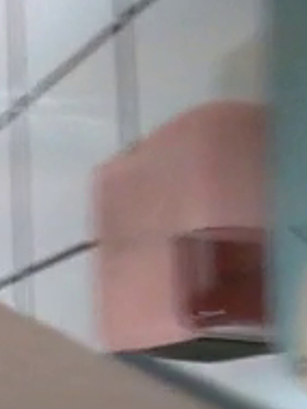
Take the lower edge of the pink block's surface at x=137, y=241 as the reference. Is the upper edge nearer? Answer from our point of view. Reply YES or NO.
NO

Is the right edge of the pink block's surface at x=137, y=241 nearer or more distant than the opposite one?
Nearer.

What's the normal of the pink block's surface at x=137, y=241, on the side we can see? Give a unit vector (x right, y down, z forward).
(-0.81, -0.13, -0.57)

